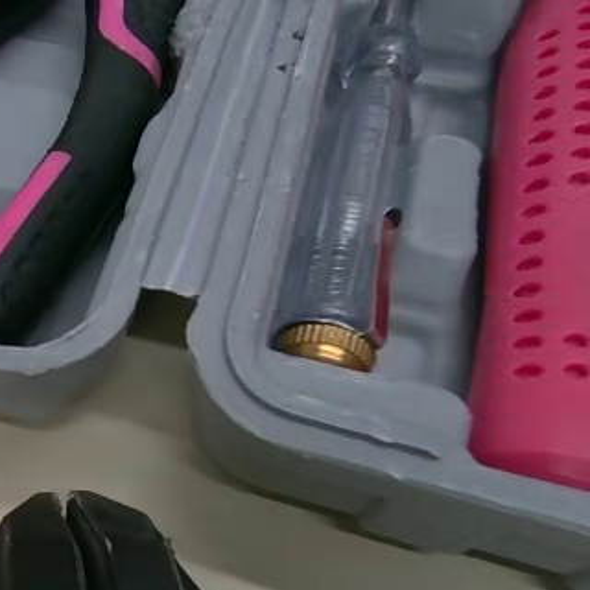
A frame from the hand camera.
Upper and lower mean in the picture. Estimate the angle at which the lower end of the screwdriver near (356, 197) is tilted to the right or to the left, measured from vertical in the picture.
Left by 11°.
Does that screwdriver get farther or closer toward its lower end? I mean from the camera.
Closer.
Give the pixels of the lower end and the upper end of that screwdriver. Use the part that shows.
(323, 365) and (395, 0)
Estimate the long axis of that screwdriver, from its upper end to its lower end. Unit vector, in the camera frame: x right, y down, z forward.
(-0.14, 0.73, -0.66)
